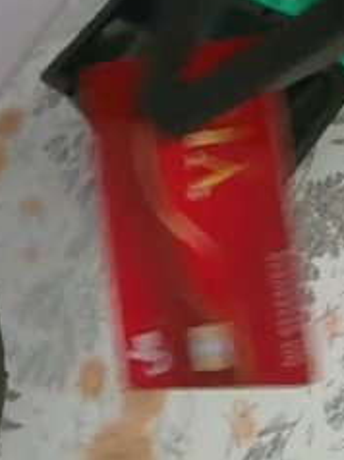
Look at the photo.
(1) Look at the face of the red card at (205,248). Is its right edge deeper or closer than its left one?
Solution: Closer
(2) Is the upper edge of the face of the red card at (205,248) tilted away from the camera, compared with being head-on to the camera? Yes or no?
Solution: No
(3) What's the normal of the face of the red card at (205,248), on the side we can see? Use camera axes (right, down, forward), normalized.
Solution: [-0.44, 0.15, -0.89]
